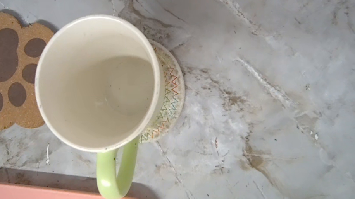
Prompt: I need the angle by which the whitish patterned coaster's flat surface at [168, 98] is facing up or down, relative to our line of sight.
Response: up by 1°

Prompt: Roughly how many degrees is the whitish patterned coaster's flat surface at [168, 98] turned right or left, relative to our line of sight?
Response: left by 6°

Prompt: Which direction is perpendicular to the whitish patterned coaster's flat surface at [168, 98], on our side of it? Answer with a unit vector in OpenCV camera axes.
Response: [-0.07, -0.01, -1.00]

